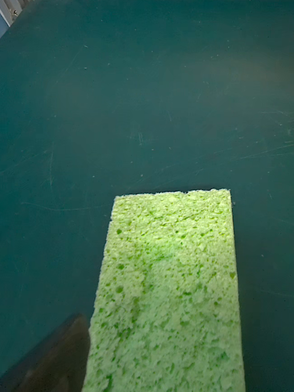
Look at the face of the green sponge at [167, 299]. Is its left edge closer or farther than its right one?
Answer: Farther.
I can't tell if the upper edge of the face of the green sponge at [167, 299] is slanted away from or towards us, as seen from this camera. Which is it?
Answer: Away.
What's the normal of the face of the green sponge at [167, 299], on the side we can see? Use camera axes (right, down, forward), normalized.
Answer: x=-0.25, y=-0.51, z=-0.82
